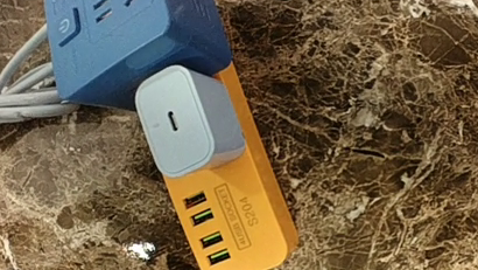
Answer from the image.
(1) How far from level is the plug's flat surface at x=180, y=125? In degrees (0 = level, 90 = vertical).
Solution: 3 degrees
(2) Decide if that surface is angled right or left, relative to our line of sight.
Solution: left
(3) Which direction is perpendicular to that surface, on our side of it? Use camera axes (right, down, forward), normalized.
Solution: x=-0.30, y=-0.01, z=-0.96
